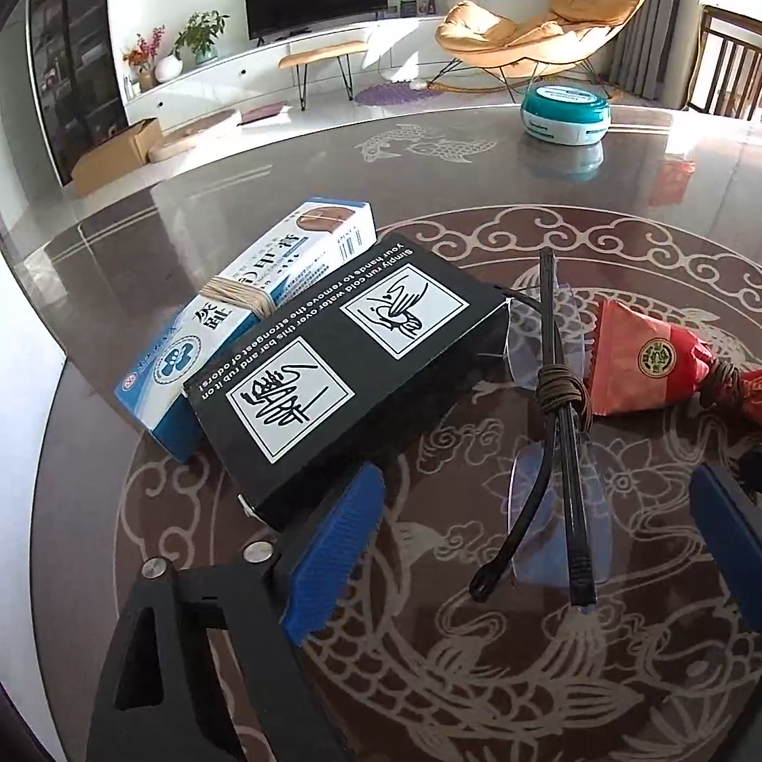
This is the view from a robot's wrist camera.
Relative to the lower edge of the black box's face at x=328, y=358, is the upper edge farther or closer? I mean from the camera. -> farther
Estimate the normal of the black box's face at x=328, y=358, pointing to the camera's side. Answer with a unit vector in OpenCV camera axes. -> (-0.17, -0.57, -0.80)
